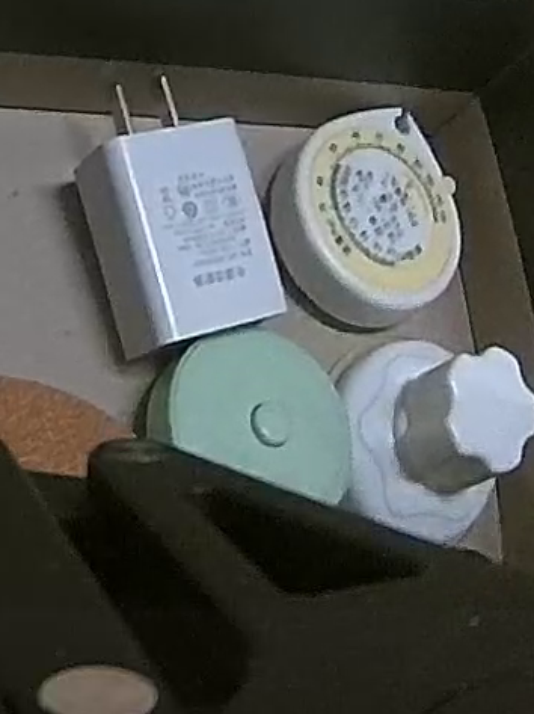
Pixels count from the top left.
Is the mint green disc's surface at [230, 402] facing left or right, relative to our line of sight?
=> Right
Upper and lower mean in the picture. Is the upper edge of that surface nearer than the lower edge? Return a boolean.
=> False
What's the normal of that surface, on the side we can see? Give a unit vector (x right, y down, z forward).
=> x=0.54, y=-0.32, z=-0.78
